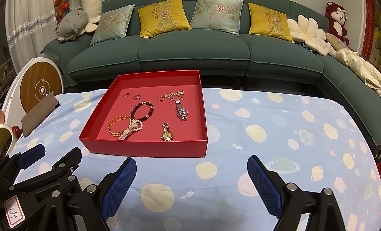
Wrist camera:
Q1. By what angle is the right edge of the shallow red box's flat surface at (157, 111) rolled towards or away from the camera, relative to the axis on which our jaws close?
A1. 1 degree towards.

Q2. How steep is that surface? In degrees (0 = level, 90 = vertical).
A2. 1 degree.

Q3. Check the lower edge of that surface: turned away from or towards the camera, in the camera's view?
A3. Towards.

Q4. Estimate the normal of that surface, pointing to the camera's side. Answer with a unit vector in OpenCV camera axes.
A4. x=-0.01, y=-0.73, z=-0.69

